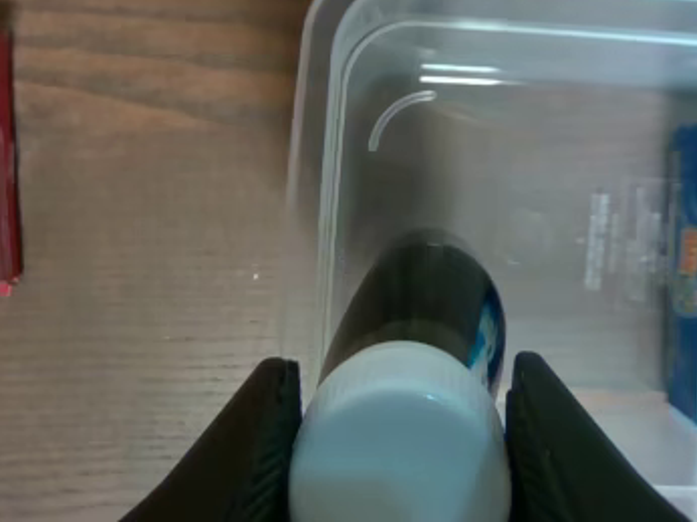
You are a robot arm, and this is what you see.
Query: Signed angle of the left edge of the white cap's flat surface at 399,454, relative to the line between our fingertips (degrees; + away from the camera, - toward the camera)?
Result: 1
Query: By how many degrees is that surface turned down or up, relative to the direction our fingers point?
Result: 34 degrees up
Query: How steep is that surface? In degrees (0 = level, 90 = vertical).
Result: 7 degrees
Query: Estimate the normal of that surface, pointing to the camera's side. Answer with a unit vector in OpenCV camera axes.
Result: (-0.07, 0.02, -1.00)
